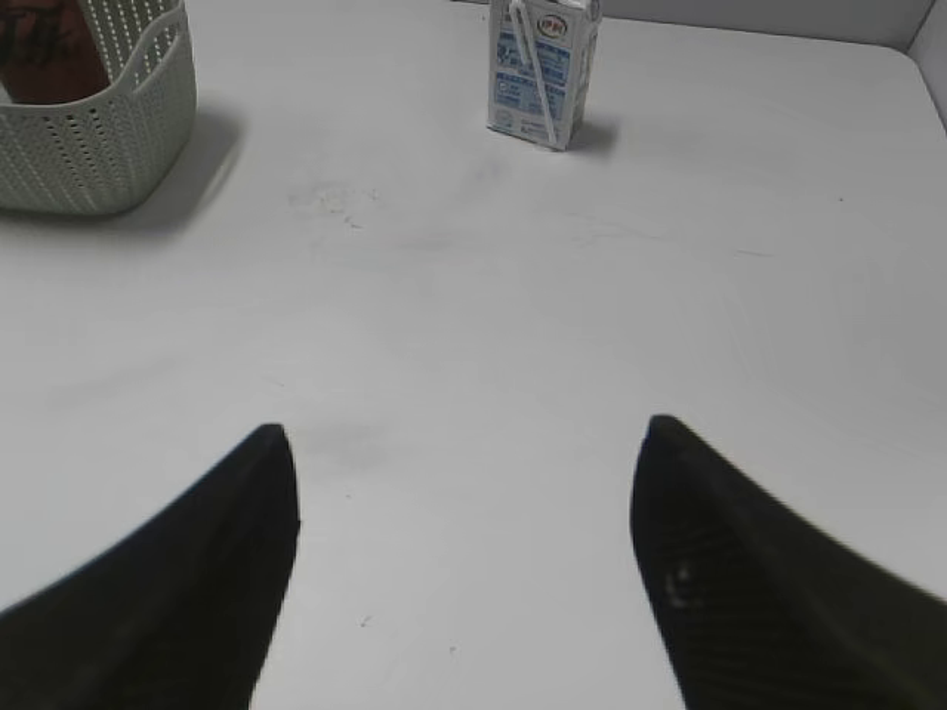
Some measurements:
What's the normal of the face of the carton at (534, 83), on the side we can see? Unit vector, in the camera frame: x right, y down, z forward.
x=-0.47, y=0.71, z=-0.52
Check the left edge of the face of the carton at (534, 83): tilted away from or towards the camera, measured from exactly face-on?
away from the camera
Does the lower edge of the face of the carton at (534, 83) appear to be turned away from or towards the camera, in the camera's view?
away from the camera
